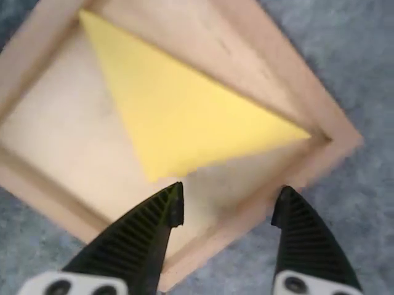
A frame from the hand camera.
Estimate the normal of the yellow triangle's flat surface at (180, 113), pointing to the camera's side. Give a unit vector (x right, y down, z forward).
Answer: x=0.05, y=0.50, z=-0.86
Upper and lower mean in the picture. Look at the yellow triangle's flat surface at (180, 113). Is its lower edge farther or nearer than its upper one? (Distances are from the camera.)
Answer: Farther.
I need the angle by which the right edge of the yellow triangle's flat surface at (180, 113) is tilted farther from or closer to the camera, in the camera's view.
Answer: 0°.
